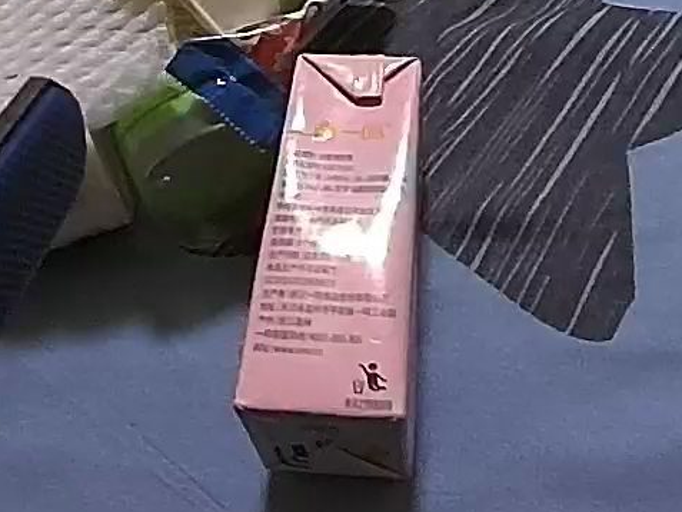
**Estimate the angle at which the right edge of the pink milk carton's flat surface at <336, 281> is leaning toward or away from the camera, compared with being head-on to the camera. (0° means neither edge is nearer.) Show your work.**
Normal (right, down, forward): (-0.09, -0.56, -0.82)
Result: 7° toward

